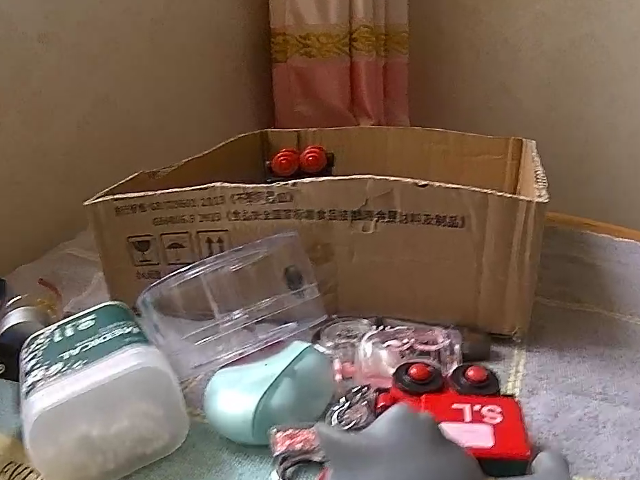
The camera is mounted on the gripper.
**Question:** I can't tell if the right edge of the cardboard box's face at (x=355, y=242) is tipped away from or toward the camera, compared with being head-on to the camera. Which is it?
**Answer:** toward

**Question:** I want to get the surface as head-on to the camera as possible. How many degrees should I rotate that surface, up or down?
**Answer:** turn it up by 20 degrees

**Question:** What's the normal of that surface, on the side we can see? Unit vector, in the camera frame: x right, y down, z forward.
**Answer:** [-0.30, 0.33, -0.90]

